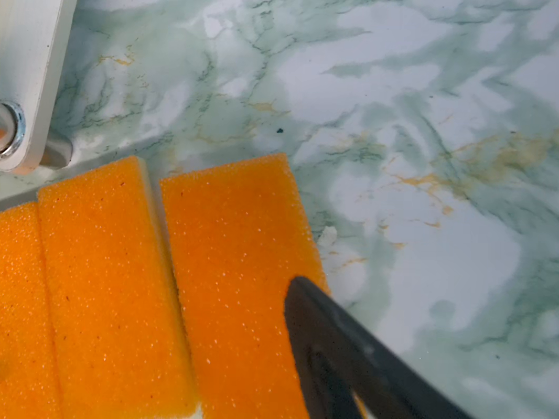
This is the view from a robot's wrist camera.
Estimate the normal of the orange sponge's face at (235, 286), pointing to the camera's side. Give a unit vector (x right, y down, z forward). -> (0.06, -0.05, -1.00)
